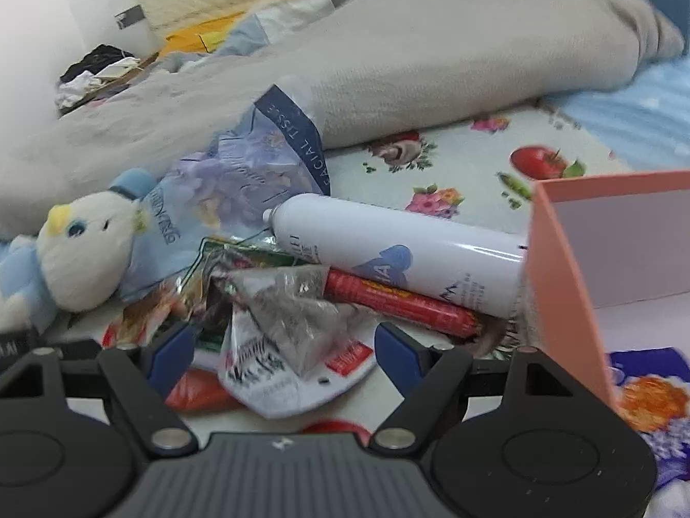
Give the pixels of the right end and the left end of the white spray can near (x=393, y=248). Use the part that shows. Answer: (x=520, y=284) and (x=265, y=213)
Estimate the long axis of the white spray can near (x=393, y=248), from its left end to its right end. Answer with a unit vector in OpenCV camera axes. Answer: x=0.84, y=0.26, z=-0.47
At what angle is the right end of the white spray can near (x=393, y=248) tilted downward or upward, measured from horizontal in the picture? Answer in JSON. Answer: {"direction": "down", "degrees": 15}
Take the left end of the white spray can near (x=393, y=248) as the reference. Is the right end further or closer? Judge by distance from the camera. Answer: closer
